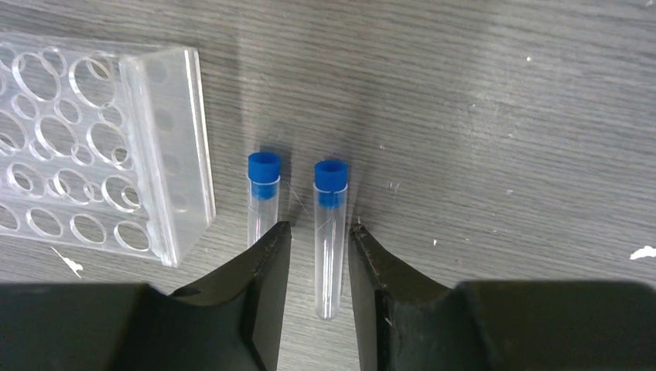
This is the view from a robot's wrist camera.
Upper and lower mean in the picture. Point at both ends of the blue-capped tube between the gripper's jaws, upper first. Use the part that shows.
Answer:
331,160 and 327,319
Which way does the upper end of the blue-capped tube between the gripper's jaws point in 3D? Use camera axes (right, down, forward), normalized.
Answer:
[0.02, -0.85, -0.52]
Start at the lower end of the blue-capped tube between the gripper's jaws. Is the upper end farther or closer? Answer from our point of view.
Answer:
closer
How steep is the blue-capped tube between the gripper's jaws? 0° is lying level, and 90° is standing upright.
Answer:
4 degrees
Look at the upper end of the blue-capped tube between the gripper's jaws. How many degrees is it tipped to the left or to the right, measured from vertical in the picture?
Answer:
2 degrees to the right
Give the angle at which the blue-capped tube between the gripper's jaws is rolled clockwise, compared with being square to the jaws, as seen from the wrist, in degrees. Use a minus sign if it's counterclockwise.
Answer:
1
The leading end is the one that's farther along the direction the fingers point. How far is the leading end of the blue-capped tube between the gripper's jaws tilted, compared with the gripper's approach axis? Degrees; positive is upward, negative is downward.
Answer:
72
